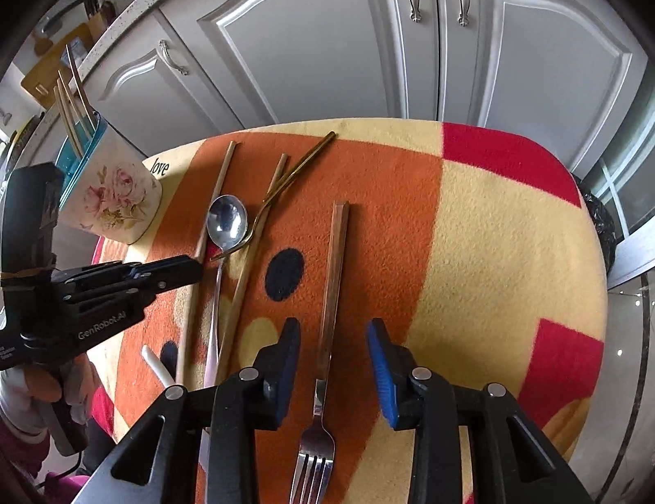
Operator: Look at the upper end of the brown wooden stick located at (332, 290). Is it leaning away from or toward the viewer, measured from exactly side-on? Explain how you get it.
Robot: Ends: upper (342, 201); lower (321, 379)
Axis, lower to upper (right, down, forward): (0.12, -0.94, 0.31)
Result: Away from the viewer
